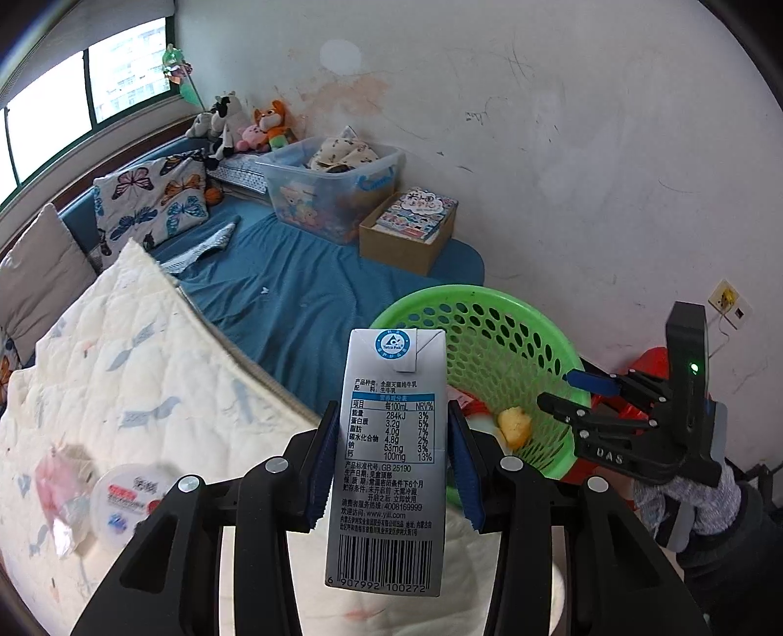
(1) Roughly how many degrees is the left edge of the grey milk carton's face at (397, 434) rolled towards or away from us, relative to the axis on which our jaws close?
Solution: 3° away from us.
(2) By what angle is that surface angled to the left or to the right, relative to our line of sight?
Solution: 1° to the left.
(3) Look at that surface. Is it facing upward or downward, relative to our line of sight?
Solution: Upward.
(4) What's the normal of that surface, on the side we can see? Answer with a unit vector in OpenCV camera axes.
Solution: [-0.03, -0.56, -0.83]
